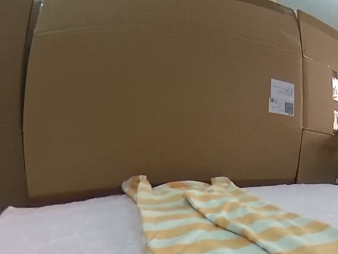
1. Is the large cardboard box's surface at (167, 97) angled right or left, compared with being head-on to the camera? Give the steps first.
Normal (right, down, forward): [0.21, -0.05, -0.98]
Result: Right.
